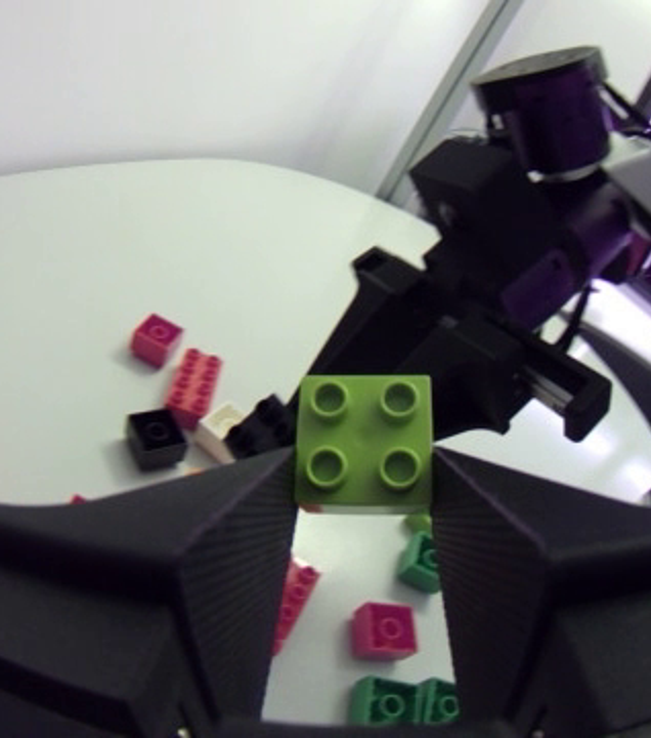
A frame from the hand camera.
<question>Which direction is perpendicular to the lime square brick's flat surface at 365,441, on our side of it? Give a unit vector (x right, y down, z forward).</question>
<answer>(-0.07, -0.39, -0.92)</answer>
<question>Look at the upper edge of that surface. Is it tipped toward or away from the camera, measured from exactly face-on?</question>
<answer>away from the camera</answer>
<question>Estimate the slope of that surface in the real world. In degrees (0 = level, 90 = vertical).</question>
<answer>39 degrees</answer>
